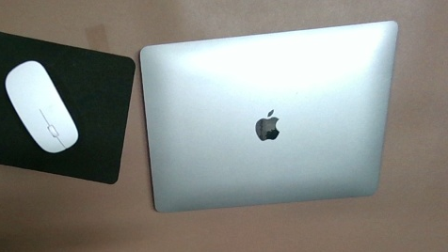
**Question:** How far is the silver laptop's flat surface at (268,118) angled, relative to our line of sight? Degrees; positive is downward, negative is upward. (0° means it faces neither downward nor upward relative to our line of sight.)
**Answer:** 5

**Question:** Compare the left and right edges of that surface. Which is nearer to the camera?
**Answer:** Left.

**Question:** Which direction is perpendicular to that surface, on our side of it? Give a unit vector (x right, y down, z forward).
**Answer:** (0.17, 0.10, -0.98)

